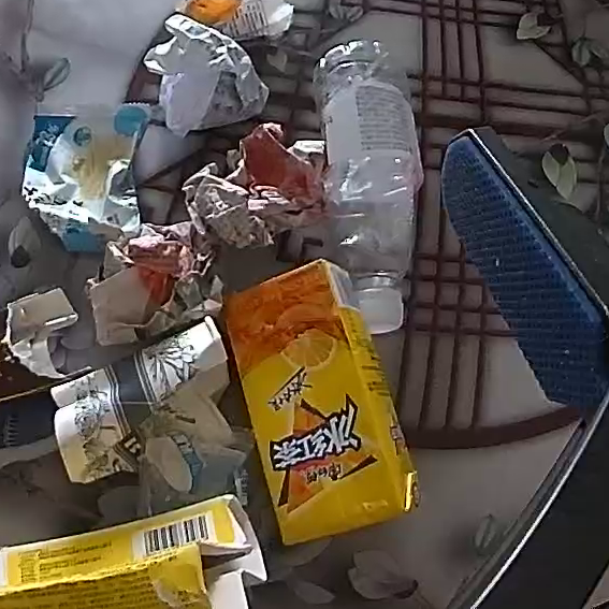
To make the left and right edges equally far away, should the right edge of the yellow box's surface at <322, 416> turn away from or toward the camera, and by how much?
Turn it 19° away from the camera
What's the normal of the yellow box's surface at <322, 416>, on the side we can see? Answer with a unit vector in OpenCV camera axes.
x=-0.35, y=-0.20, z=-0.92
